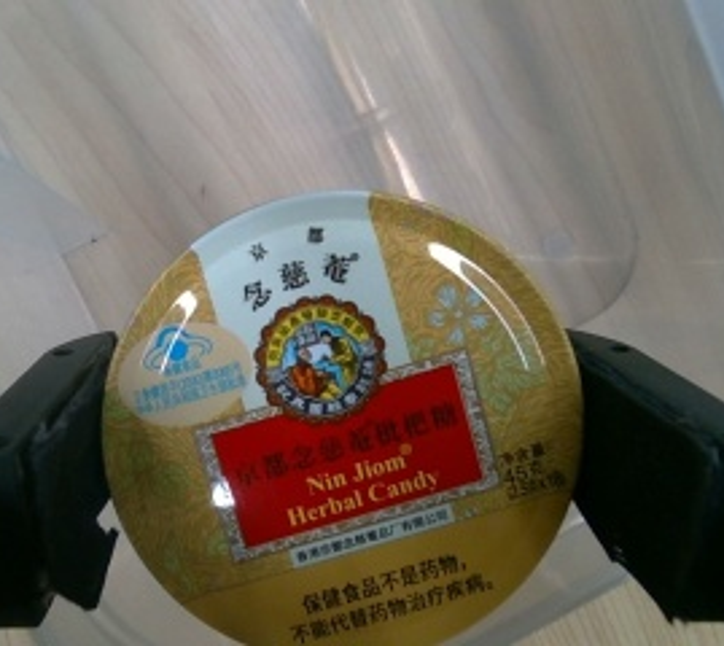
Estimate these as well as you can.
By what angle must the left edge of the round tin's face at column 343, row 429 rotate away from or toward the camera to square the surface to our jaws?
Turn it away from the camera by 1°.
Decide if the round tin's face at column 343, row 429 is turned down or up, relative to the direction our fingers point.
Up.
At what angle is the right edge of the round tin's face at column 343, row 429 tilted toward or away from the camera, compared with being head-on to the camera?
Away from the camera by 7°.
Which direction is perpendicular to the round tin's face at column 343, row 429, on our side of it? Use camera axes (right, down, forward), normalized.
x=0.16, y=0.05, z=-0.99
